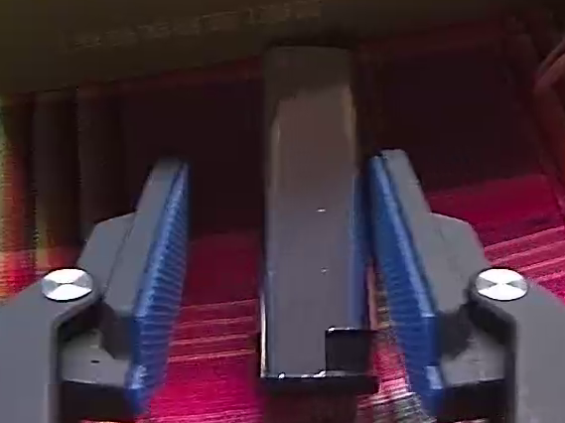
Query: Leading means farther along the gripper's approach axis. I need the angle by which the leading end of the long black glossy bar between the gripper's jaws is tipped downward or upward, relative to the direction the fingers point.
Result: 34 degrees upward
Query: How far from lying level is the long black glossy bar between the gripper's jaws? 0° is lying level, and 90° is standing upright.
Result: 2 degrees
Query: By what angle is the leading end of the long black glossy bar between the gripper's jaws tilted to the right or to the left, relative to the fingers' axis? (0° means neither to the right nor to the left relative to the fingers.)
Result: 1 degree to the right
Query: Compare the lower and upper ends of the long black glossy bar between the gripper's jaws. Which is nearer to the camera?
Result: the lower end
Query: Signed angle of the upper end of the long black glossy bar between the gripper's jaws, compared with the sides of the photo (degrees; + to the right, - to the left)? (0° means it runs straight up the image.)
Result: -1
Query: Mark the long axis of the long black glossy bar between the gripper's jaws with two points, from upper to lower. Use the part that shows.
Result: (308, 46) and (316, 393)
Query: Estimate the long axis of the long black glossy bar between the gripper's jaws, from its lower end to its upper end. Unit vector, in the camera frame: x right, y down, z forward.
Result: x=0.00, y=-0.93, z=0.37
